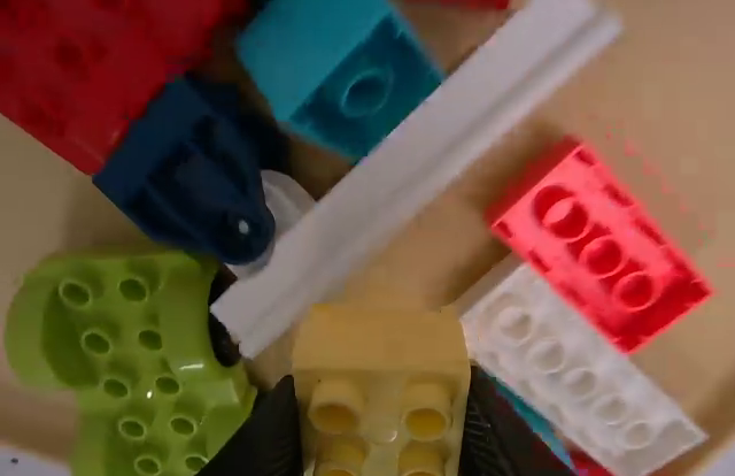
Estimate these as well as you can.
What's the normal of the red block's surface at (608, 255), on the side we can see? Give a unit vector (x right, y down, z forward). x=-0.02, y=0.35, z=-0.94
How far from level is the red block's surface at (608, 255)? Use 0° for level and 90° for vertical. 2°.
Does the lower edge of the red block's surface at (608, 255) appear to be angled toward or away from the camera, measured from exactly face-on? Away.
